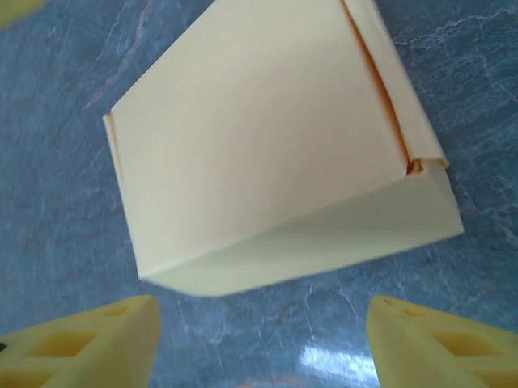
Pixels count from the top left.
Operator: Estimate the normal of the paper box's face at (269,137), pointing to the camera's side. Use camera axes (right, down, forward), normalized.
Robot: x=-0.60, y=-0.02, z=-0.80
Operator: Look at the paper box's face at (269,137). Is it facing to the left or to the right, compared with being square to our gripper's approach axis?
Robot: left
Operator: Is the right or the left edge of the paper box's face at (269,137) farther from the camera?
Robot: left
